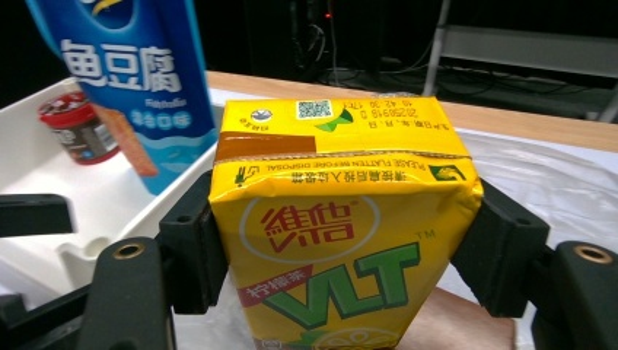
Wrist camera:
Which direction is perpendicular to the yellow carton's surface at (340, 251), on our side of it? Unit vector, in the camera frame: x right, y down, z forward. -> (0.04, 0.64, -0.77)
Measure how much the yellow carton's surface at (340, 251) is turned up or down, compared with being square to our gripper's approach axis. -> 22° down
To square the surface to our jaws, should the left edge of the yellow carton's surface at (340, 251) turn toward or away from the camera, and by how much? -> Turn it 2° away from the camera
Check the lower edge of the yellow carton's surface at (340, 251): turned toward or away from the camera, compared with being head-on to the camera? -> Away
